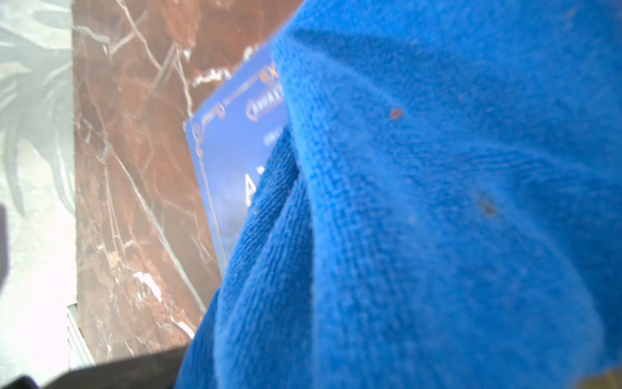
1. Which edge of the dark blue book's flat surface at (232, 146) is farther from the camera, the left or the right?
the left edge
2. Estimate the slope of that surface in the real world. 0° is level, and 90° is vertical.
2 deg
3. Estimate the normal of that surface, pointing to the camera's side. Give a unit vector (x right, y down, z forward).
(-0.53, 0.09, -0.84)
